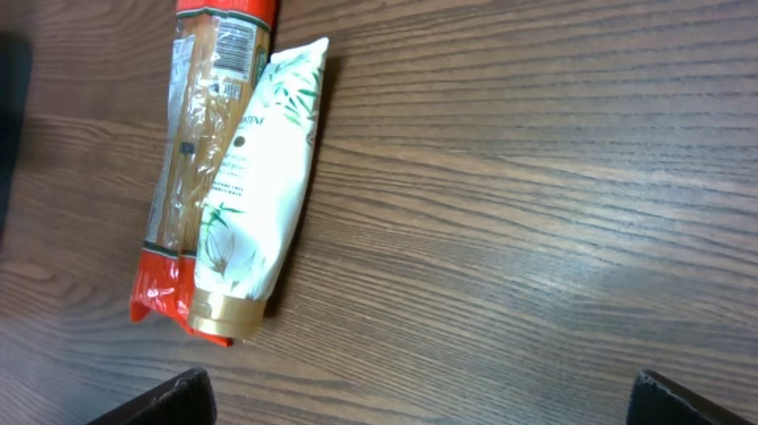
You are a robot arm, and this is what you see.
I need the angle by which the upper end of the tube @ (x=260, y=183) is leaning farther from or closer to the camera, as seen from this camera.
3° farther.
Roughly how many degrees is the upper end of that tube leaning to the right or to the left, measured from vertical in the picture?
17° right.
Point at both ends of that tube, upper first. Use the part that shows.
(x=308, y=30) and (x=214, y=335)
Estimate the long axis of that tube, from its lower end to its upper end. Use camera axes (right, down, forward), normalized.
[0.29, -0.96, 0.06]
